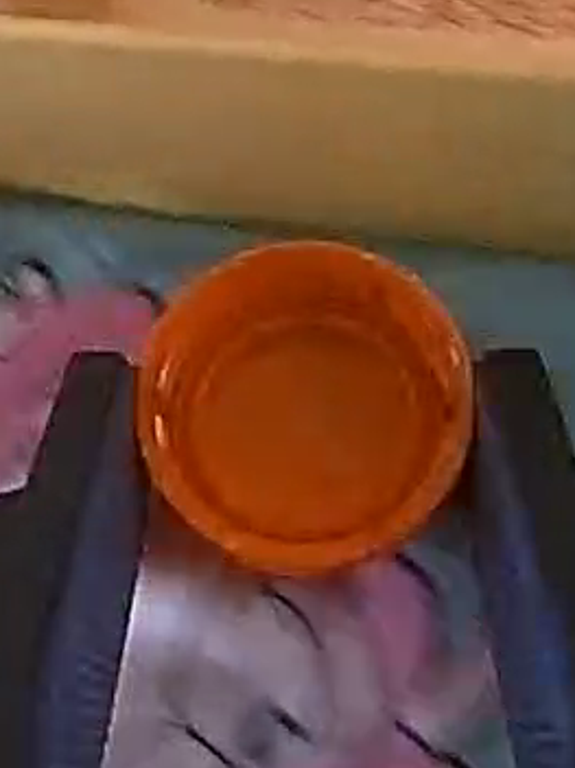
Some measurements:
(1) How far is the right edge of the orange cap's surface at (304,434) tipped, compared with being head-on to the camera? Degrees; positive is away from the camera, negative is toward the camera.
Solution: -7
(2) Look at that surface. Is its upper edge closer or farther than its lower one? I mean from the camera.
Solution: farther
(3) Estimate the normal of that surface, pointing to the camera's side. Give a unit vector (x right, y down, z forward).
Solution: [-0.12, -0.34, -0.93]
